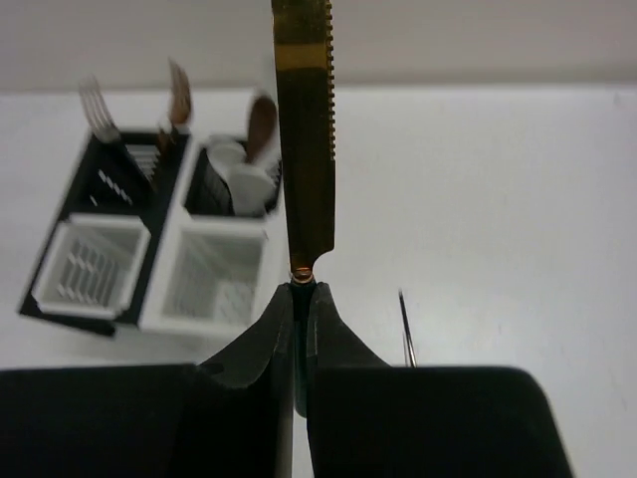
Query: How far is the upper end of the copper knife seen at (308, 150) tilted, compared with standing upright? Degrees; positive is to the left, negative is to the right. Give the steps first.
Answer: Ends: upper (305, 0); lower (311, 282)
Axis, lower to upper (right, down, forward): (-0.01, -0.89, -0.46)
Up: (-0.10, -0.38, -0.92)
Result: -14
